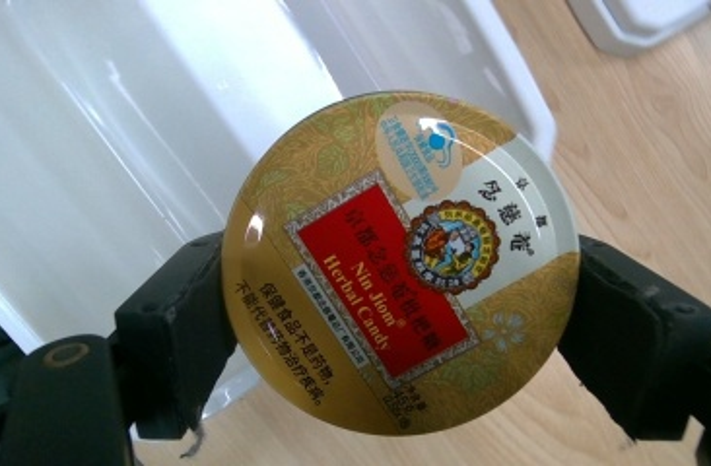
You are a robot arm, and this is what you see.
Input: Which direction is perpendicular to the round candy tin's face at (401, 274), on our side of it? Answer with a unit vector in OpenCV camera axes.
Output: x=-0.01, y=0.19, z=-0.98
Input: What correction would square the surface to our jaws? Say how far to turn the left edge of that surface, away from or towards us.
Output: Turn it towards us by 1°
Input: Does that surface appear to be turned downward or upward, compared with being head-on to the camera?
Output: Downward
